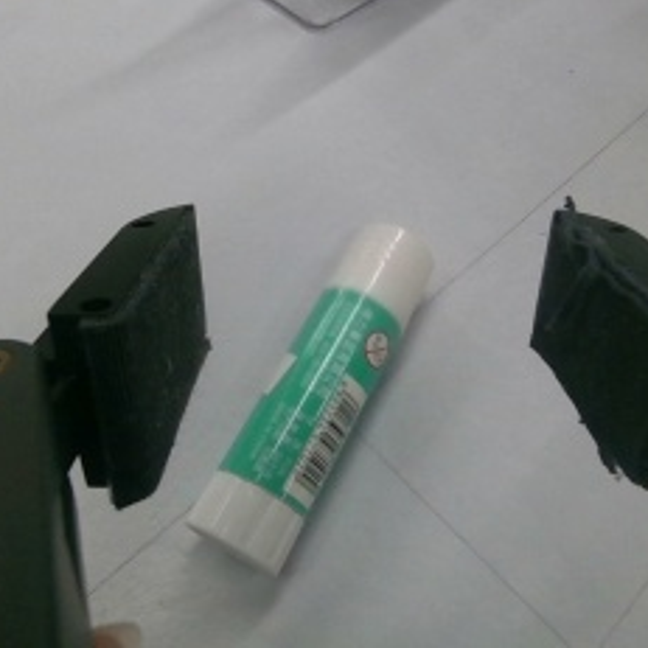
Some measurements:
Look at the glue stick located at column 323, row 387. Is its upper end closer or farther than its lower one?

Farther

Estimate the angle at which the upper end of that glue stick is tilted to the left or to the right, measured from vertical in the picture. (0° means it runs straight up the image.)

29° right

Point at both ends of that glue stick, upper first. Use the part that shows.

column 410, row 232 and column 231, row 552

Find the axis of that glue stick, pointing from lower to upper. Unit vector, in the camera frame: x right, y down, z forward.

(0.46, -0.78, 0.42)

